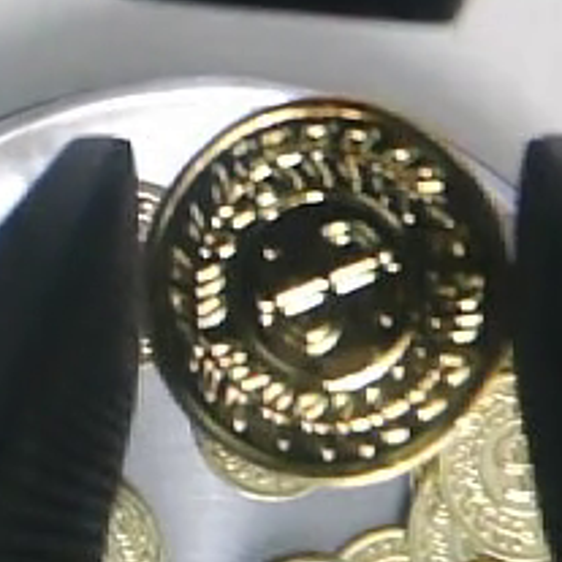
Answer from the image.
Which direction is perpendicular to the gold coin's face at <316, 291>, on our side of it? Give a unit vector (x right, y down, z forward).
[-0.02, 0.26, -0.96]
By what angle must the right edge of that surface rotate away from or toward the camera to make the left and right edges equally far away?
0°
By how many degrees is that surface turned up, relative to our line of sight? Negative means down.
-16
